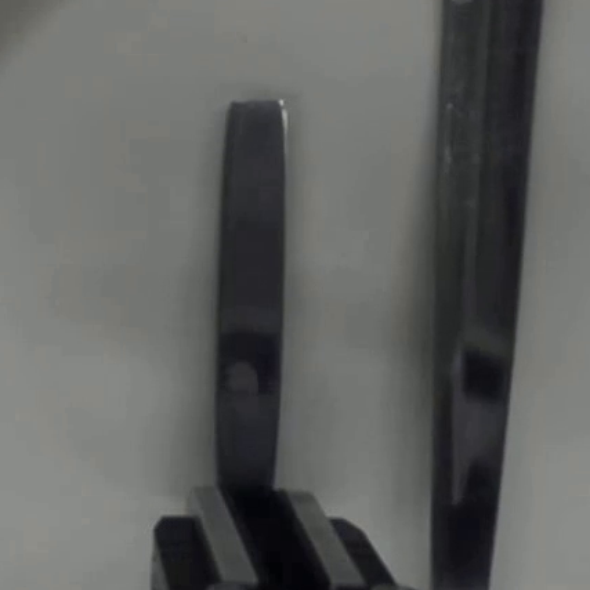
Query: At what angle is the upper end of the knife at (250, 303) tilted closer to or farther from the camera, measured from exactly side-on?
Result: farther by 3°
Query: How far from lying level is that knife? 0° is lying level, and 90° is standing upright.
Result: 4°
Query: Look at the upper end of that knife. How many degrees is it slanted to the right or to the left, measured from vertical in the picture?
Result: right by 1°
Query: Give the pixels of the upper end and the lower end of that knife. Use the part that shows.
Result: (255, 100) and (247, 495)
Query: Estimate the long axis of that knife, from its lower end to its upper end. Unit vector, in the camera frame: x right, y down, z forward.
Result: (0.01, -1.00, 0.06)
